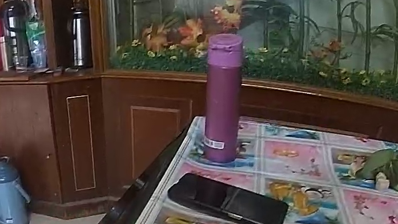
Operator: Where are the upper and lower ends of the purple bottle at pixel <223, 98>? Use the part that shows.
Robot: <224, 33> and <218, 162>
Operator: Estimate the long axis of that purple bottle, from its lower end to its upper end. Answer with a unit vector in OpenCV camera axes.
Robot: [0.04, -0.96, -0.29]
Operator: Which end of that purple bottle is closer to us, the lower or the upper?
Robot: Upper
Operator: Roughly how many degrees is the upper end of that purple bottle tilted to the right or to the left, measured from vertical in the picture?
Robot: Right by 3 deg
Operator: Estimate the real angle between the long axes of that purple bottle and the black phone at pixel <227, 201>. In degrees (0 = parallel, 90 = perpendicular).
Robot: 87 deg
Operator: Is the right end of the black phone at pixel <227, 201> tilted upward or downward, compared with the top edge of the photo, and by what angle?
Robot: Down by 19 deg
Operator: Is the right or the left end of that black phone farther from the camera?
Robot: Left
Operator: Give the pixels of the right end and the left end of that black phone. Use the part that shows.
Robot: <284, 221> and <170, 182>
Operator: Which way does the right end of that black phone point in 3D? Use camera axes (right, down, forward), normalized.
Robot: [0.92, 0.19, -0.35]
